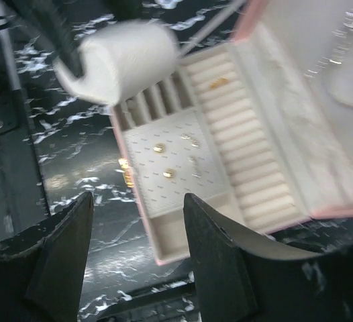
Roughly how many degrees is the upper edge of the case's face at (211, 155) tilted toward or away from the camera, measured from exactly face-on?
Away from the camera by 14 degrees

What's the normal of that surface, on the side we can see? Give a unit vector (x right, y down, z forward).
(0.05, -0.22, -0.97)

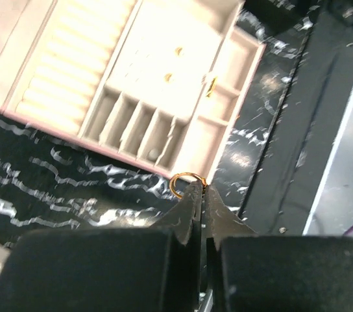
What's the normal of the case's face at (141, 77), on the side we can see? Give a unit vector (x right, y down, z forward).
(0.11, -0.04, -0.99)

